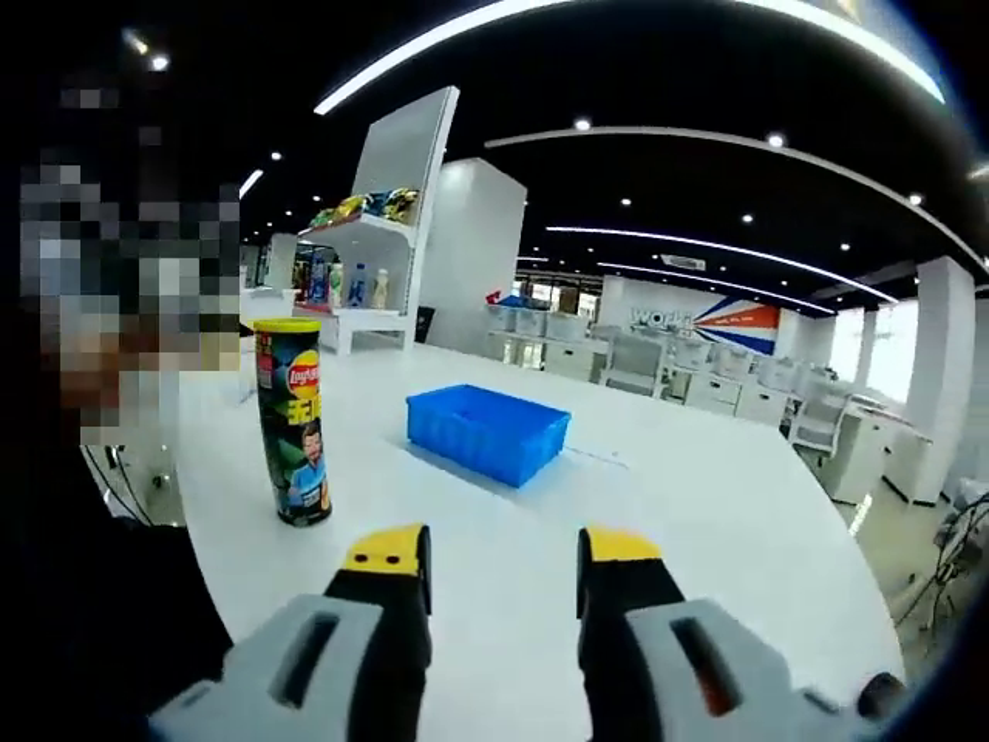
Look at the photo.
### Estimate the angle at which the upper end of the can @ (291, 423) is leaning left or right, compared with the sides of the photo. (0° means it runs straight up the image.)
4 degrees left

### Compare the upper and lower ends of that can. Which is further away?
lower

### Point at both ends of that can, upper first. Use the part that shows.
(291, 319) and (306, 526)

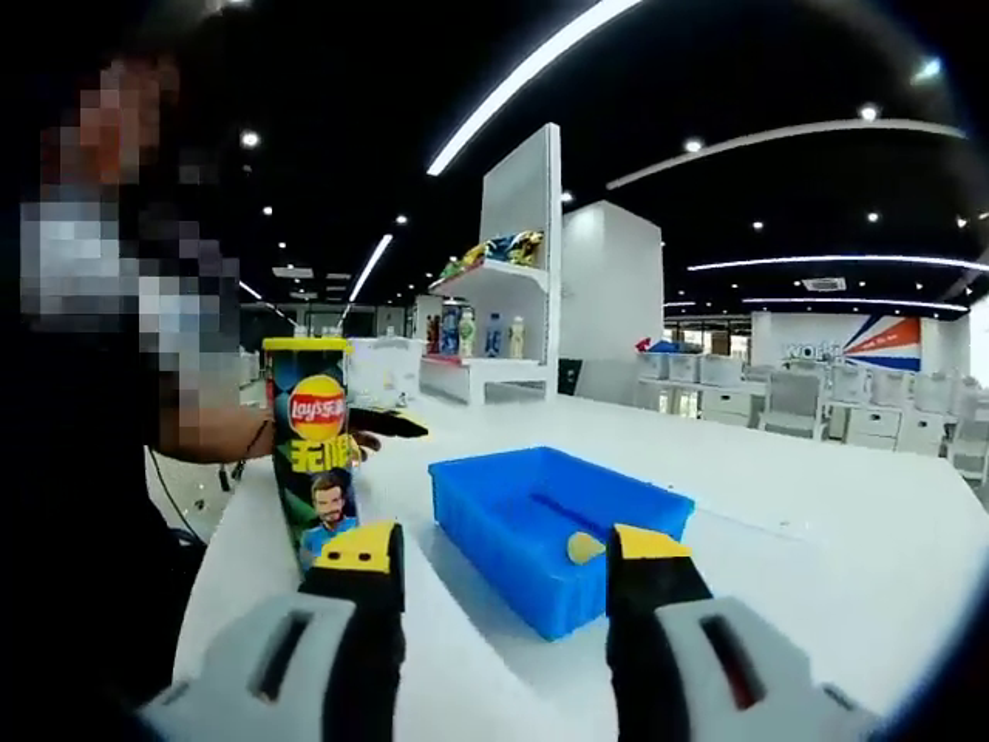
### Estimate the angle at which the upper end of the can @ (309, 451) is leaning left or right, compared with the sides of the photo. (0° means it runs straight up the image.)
4 degrees left

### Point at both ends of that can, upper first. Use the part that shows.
(310, 336) and (325, 564)

